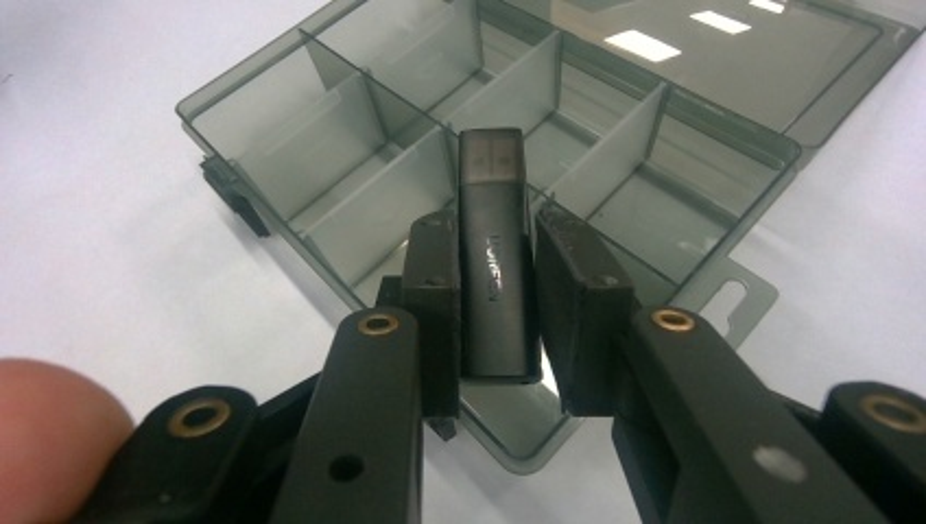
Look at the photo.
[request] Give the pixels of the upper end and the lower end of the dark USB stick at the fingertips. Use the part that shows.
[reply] x=492, y=130 and x=503, y=383
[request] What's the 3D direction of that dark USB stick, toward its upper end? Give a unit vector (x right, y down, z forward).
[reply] (0.00, -0.89, 0.45)
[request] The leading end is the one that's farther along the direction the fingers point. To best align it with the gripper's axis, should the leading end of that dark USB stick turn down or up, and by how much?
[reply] turn it down by 45°
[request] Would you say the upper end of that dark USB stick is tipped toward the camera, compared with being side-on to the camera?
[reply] nope
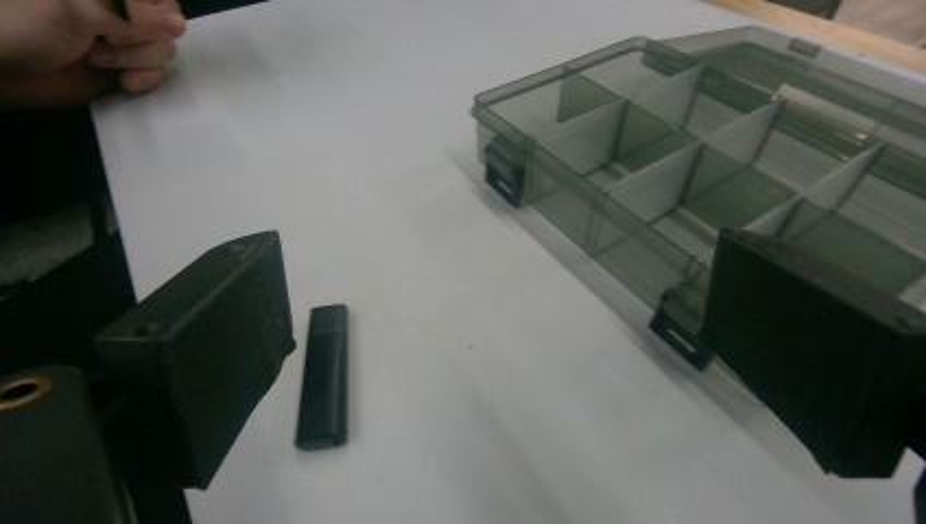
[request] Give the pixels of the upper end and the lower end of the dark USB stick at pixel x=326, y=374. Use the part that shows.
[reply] x=328, y=304 and x=324, y=448
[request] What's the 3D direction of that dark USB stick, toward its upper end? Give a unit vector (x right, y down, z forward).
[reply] (-0.16, -0.72, 0.67)
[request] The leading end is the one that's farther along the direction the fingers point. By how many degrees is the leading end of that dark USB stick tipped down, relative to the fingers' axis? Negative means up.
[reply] -29
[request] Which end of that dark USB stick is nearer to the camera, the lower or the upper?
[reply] the lower end
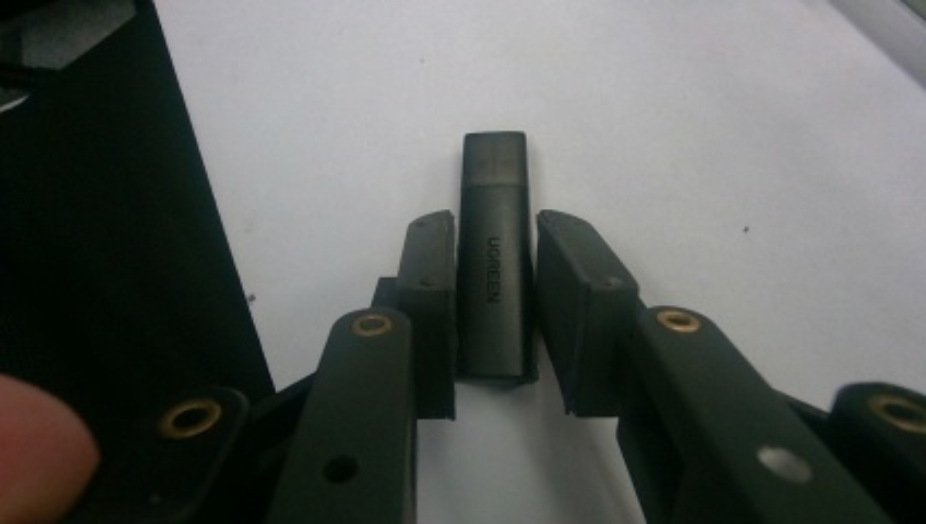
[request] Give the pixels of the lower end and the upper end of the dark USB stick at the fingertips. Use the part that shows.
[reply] x=496, y=382 and x=492, y=132
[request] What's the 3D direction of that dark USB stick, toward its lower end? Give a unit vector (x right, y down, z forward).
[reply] (-0.01, 0.94, -0.34)
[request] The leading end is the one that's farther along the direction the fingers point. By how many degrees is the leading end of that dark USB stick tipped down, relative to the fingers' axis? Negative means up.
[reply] -52
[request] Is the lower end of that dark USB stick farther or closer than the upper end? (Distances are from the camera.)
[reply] closer
